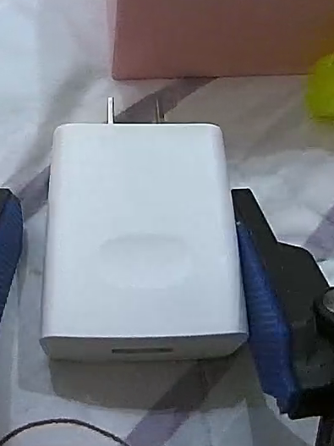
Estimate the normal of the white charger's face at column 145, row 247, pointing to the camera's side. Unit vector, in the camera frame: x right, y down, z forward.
[0.13, -0.39, -0.91]
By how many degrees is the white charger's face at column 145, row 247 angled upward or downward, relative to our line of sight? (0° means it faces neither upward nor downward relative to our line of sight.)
20° up
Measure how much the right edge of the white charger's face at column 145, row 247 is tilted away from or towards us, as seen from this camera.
6° away
